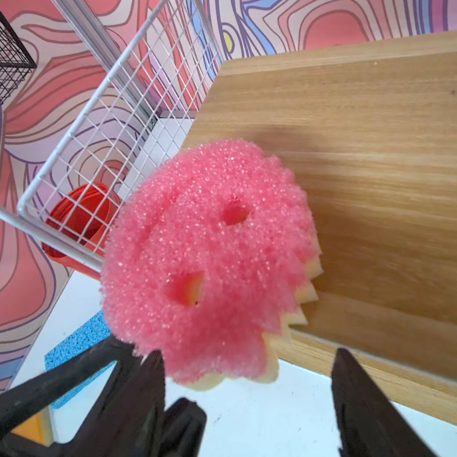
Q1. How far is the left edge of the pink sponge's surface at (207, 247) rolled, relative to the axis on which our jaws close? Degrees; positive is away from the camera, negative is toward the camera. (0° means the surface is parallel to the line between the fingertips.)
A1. 20

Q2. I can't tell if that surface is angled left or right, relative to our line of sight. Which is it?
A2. Left.

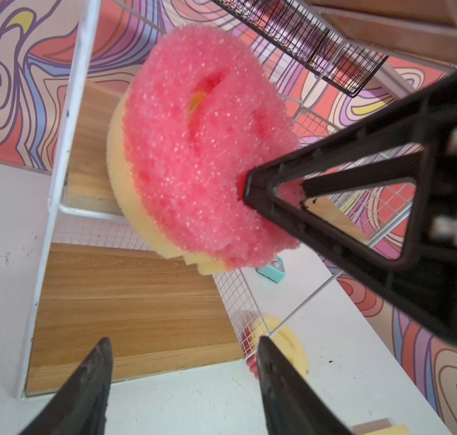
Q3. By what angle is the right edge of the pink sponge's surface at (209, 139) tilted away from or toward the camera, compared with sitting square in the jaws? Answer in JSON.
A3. {"direction": "away", "degrees": 33}

